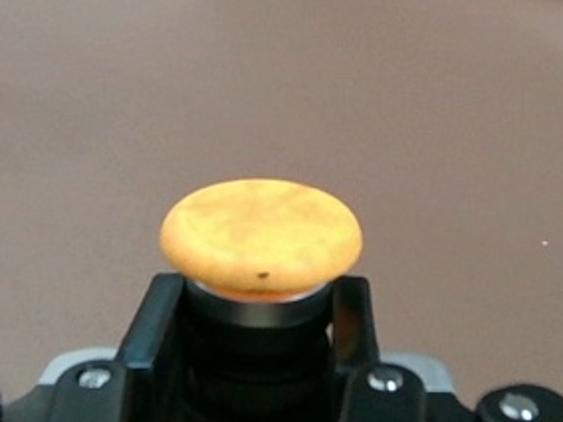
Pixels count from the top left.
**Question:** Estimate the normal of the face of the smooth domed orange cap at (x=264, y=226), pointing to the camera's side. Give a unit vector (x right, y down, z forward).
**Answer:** x=0.05, y=-0.86, z=-0.51

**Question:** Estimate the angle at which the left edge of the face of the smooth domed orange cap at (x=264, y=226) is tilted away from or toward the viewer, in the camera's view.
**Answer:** Toward the viewer by 4°

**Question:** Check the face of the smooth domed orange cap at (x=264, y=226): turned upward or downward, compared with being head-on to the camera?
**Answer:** Upward

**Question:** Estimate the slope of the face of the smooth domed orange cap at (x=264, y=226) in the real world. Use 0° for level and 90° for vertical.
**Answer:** 7°

